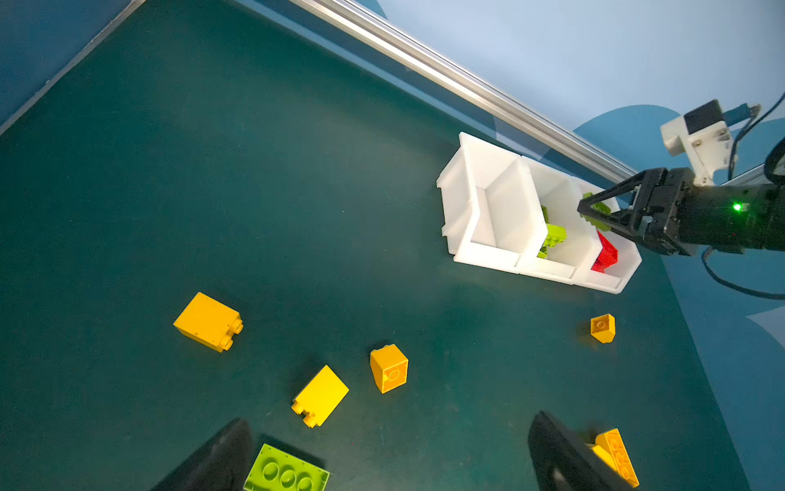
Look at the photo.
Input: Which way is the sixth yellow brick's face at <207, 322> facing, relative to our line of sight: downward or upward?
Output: upward
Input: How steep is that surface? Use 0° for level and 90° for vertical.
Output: 6 degrees
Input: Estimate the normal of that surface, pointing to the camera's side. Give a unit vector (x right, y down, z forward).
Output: [0.47, -0.44, -0.76]
